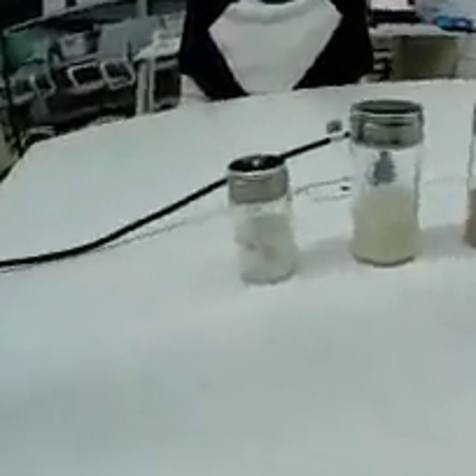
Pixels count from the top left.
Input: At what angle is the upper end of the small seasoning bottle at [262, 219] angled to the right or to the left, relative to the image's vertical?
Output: left by 6 degrees
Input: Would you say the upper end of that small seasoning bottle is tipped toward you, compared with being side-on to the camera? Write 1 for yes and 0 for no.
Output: 1
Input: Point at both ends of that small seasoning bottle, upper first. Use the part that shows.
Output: [256, 154] and [269, 283]
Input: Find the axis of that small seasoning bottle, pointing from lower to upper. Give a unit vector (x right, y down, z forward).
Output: (-0.13, -0.90, -0.41)
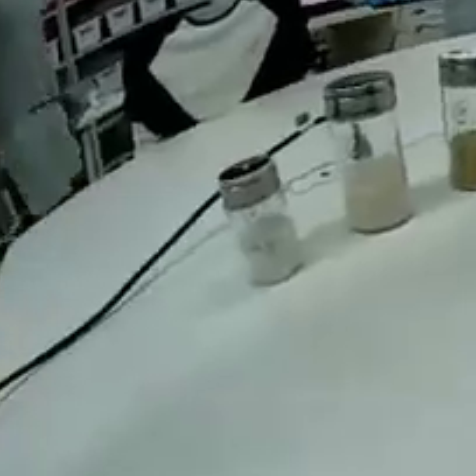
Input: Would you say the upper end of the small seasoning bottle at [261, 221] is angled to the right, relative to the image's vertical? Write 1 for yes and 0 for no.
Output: 0
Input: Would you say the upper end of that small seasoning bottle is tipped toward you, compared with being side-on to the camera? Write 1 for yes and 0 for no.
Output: 1
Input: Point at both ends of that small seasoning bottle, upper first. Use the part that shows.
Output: [242, 161] and [282, 279]
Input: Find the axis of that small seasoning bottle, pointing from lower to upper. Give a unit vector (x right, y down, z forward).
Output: (-0.37, -0.85, -0.36)
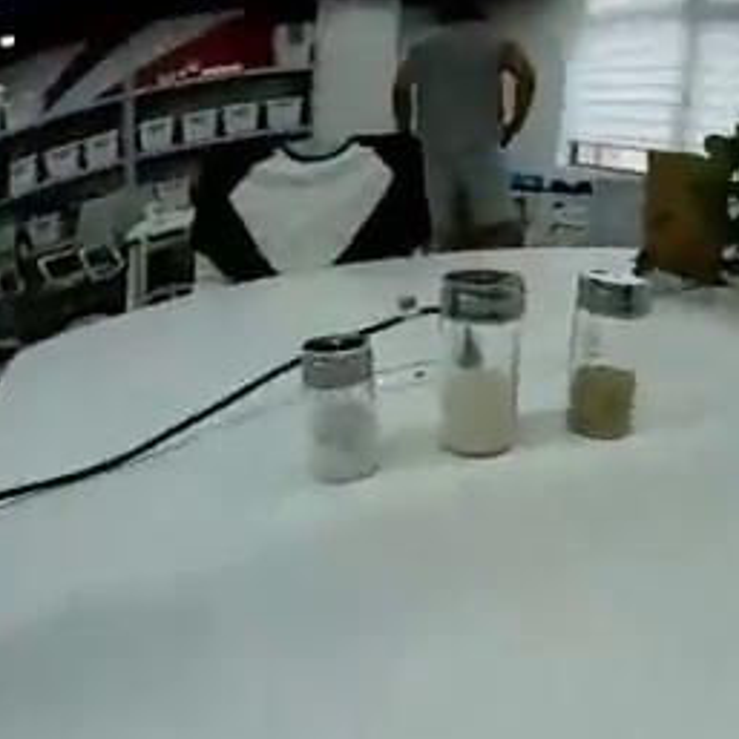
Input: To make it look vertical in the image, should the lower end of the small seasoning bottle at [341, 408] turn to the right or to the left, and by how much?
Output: turn it left by 4 degrees
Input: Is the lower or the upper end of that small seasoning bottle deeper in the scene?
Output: lower
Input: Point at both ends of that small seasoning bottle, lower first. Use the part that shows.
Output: [347, 482] and [337, 335]
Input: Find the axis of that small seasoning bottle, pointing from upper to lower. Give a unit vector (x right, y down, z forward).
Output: (0.05, 0.95, 0.31)
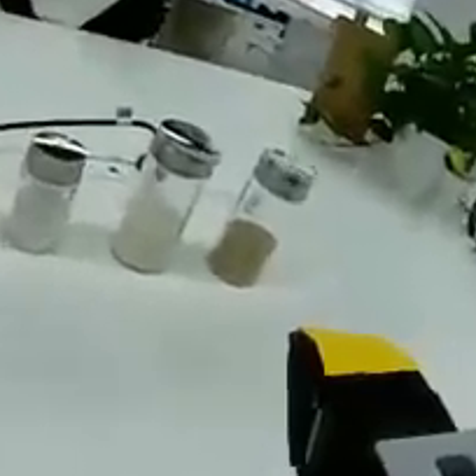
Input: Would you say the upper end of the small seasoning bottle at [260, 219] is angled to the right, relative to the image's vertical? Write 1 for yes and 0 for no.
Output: 1
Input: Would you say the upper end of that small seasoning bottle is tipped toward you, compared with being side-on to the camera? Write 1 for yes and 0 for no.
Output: 1
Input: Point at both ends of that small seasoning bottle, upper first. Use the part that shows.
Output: [291, 155] and [226, 282]
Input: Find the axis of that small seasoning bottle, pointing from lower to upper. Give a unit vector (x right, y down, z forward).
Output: (0.40, -0.79, -0.47)
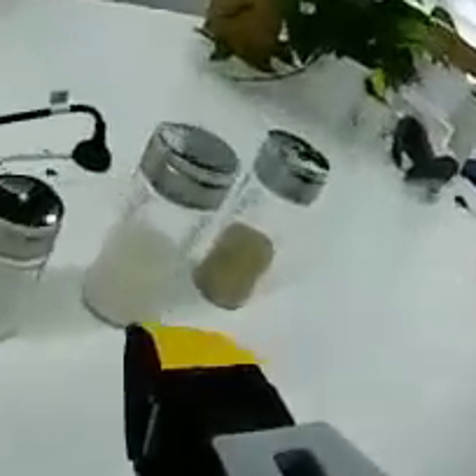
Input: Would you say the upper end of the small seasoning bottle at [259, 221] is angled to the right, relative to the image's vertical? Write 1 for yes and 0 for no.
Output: 1
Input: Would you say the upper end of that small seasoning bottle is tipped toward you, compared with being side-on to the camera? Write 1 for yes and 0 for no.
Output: 1
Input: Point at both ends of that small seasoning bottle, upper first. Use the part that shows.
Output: [304, 140] and [207, 298]
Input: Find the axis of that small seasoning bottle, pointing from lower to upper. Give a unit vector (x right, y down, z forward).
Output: (0.48, -0.73, -0.48)
